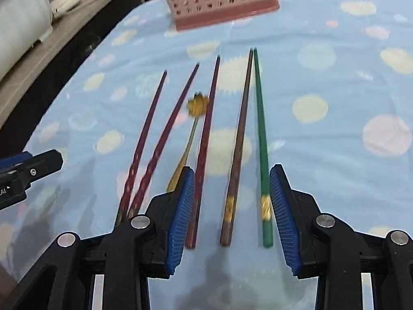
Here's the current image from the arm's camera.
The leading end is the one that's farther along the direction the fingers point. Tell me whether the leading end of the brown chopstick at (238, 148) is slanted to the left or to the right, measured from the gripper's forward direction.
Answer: right
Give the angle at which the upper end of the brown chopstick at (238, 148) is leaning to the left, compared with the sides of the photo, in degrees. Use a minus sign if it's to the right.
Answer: -8
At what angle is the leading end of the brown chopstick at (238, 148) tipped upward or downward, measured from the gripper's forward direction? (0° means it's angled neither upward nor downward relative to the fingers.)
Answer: up by 33°
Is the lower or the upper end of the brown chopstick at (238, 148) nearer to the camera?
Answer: lower
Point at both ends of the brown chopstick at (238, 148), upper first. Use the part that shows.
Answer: (251, 49) and (224, 246)
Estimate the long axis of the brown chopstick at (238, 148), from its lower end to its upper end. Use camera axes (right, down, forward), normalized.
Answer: x=0.19, y=-0.84, z=0.51
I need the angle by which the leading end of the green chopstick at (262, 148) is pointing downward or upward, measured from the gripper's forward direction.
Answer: up by 32°
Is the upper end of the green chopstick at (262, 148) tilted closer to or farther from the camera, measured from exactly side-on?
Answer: farther
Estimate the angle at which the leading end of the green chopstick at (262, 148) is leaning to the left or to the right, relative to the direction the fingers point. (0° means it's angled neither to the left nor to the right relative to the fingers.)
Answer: right by 2°
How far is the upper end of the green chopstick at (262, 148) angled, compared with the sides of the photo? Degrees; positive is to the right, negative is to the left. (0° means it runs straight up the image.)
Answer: -3
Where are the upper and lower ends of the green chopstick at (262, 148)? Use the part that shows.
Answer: (255, 48) and (267, 248)
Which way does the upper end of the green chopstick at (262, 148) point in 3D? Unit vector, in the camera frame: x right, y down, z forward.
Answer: x=0.08, y=-0.84, z=0.54
